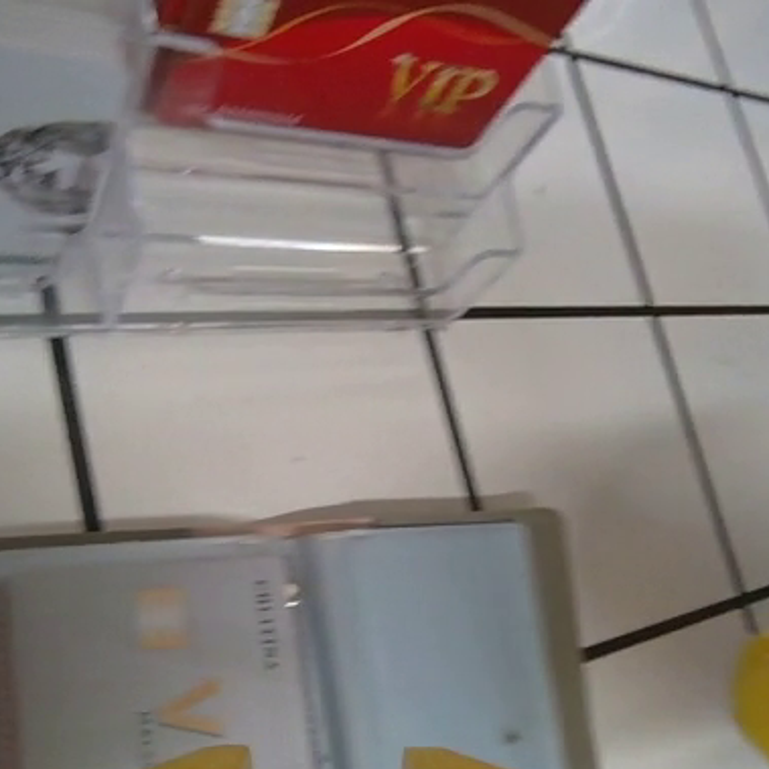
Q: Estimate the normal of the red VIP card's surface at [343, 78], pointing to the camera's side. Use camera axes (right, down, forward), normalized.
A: [0.36, 0.84, -0.40]
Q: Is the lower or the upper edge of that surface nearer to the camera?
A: upper
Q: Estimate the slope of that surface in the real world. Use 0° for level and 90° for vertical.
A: 78 degrees
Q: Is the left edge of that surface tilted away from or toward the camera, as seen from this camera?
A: toward
